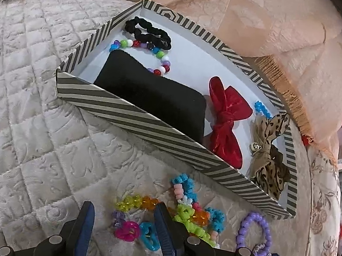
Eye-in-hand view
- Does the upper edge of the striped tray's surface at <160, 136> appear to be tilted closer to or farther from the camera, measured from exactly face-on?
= Closer
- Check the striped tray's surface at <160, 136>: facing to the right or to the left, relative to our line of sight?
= Left
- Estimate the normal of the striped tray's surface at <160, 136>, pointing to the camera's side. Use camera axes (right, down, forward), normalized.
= [-0.27, 0.78, -0.57]
